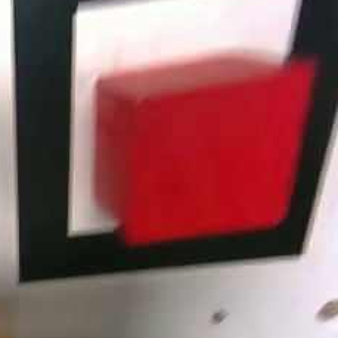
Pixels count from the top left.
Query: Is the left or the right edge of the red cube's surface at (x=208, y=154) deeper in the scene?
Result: The right edge.
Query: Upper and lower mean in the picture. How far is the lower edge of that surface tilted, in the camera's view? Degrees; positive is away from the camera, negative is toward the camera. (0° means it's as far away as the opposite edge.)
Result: 19
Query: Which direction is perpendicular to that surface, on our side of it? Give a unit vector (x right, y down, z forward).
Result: (0.32, 0.31, -0.89)
